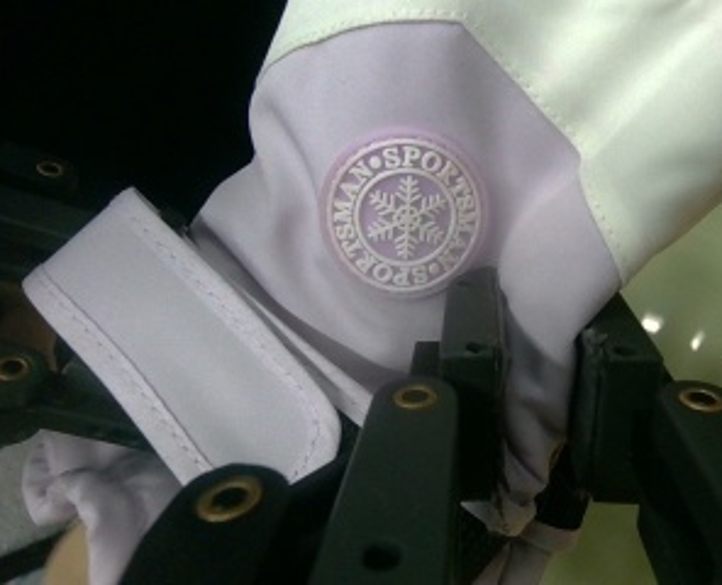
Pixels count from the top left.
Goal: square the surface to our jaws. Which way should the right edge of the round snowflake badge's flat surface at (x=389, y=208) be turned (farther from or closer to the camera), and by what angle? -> 0 deg
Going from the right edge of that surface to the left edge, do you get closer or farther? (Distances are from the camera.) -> farther
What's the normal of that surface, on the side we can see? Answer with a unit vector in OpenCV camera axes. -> x=-0.21, y=0.18, z=-0.96
